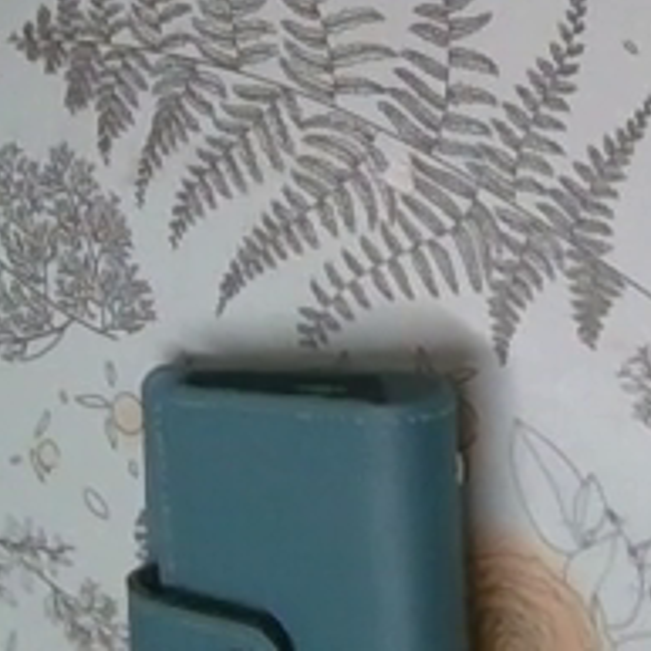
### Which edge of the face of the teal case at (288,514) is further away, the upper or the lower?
lower

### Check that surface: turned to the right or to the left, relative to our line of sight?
left

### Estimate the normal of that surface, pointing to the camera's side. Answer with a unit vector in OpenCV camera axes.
[-0.56, 0.26, -0.78]

